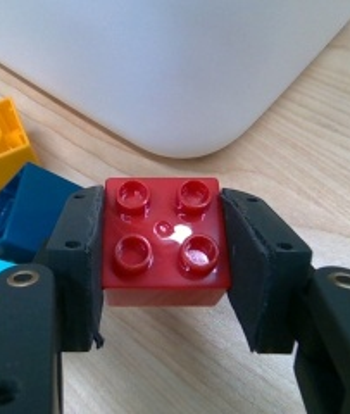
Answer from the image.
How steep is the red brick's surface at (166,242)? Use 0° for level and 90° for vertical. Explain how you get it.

Normal (right, down, forward): x=0.09, y=-0.50, z=-0.86
Up: x=0.01, y=-0.50, z=-0.86
Result: 5°

